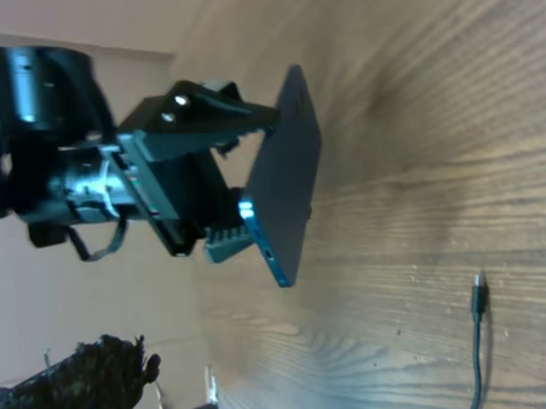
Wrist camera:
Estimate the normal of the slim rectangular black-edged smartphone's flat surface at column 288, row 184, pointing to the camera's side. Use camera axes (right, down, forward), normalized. x=0.92, y=-0.11, z=-0.38
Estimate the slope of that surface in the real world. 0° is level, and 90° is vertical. 48 degrees
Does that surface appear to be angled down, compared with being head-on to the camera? no
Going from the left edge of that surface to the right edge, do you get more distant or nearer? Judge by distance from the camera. more distant
